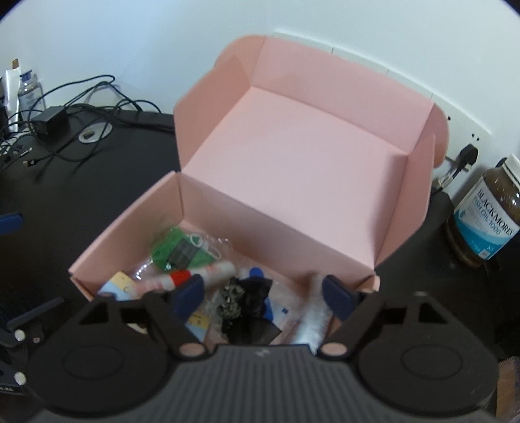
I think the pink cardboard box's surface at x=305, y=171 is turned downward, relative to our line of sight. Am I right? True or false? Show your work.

Normal (right, down, forward): [-0.05, -0.33, -0.94]
Result: false

